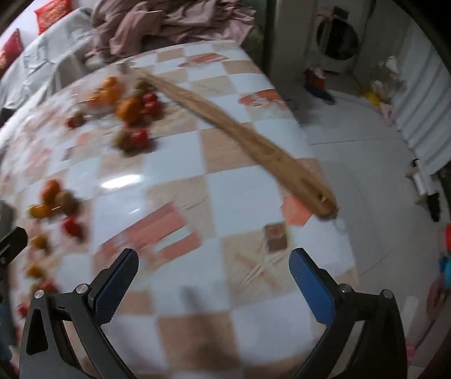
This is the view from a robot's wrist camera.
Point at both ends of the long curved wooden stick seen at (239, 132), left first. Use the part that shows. (133, 70) and (332, 214)
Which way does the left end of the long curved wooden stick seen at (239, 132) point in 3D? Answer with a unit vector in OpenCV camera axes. [-0.68, -0.66, 0.33]
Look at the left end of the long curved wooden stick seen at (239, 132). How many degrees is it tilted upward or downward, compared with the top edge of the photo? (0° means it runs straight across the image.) up by 36 degrees
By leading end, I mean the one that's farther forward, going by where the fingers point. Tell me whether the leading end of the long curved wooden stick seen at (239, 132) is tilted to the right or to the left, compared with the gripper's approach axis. left
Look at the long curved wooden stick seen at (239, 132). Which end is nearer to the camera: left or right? right
